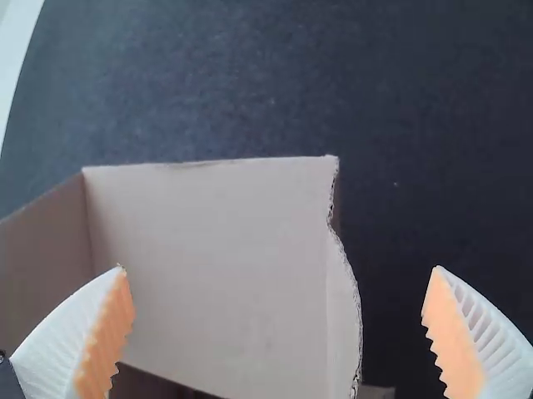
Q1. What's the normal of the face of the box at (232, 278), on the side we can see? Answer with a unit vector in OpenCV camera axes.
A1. x=-0.49, y=0.12, z=-0.87

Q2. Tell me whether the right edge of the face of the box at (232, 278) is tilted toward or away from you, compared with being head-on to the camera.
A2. toward

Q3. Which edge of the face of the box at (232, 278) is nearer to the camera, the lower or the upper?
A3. upper

